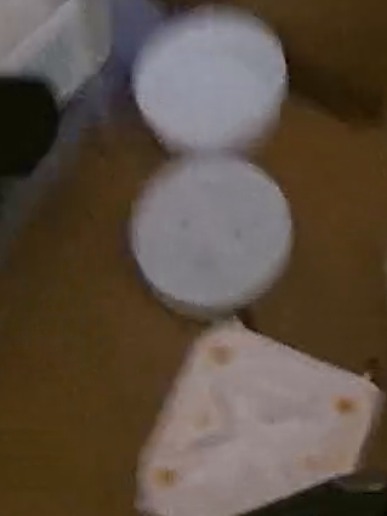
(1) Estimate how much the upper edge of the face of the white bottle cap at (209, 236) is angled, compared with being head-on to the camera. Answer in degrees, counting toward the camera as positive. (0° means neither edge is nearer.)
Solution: -24
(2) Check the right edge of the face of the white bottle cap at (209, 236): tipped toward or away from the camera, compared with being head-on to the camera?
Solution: Toward
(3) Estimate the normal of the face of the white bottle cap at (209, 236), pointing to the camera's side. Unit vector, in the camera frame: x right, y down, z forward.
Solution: x=-0.16, y=-0.38, z=-0.91
